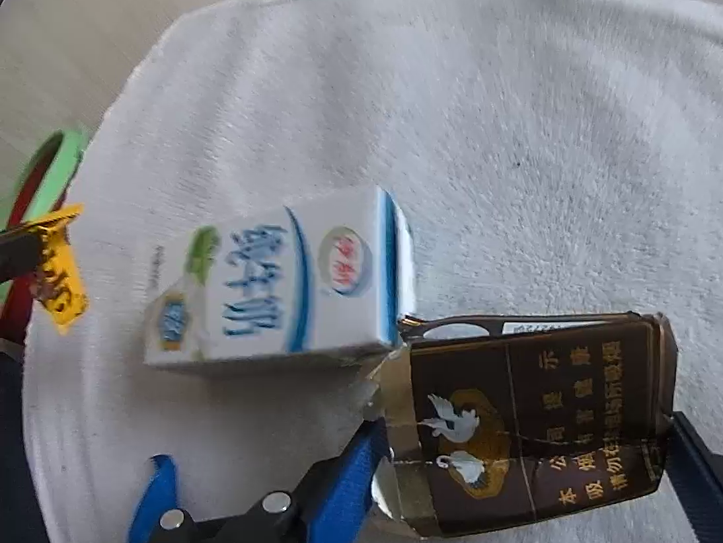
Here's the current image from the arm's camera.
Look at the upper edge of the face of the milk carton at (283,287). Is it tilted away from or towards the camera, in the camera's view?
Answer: away
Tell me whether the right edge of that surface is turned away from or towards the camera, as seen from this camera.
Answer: towards
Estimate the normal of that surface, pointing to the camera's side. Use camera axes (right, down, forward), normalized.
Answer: [-0.37, -0.28, -0.89]
